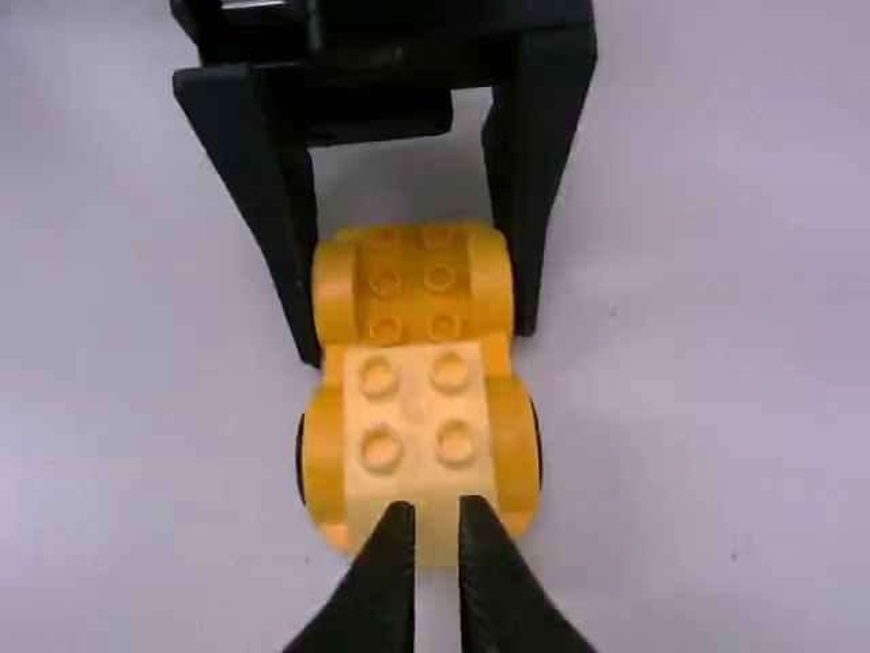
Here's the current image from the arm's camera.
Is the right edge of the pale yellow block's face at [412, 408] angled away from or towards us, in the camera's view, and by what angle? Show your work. Normal (right, down, forward): [-0.03, -0.44, -0.90]
Result: 4 deg towards
